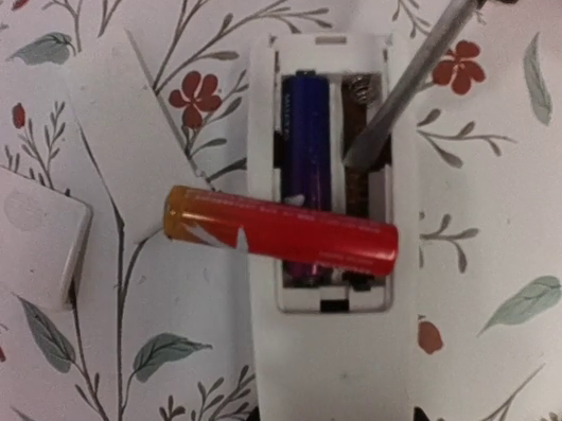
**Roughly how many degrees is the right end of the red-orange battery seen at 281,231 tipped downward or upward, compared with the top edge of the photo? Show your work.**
Ends: right 397,255; left 165,207
Result: 12° down

